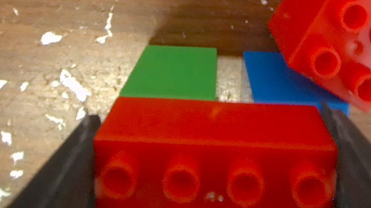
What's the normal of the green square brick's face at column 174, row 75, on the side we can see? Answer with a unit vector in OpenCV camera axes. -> (0.02, -0.84, -0.55)
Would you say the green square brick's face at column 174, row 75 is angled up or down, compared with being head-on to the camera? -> Up.
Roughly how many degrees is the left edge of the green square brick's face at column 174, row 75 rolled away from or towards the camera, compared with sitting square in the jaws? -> 2 degrees towards.
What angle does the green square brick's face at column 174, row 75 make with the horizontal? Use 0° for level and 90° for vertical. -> 88 degrees.
